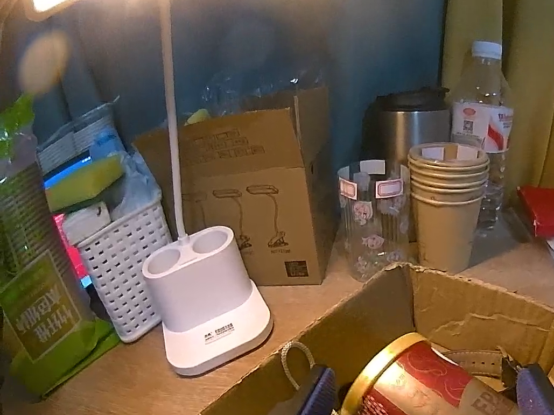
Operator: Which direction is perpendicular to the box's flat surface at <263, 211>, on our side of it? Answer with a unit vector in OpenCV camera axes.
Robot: [-0.29, 0.41, -0.87]
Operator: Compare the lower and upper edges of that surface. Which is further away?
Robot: lower
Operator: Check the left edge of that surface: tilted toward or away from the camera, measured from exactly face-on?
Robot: away
